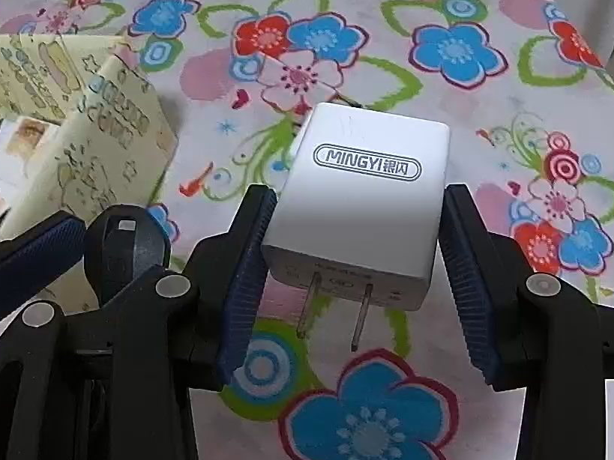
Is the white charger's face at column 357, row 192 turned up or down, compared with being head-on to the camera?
up
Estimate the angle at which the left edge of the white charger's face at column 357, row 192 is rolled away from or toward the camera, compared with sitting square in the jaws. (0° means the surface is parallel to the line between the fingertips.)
0°
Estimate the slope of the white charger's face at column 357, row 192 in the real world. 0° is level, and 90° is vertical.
5°
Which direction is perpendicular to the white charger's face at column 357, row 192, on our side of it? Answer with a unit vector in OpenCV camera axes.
x=-0.09, y=-0.41, z=-0.91
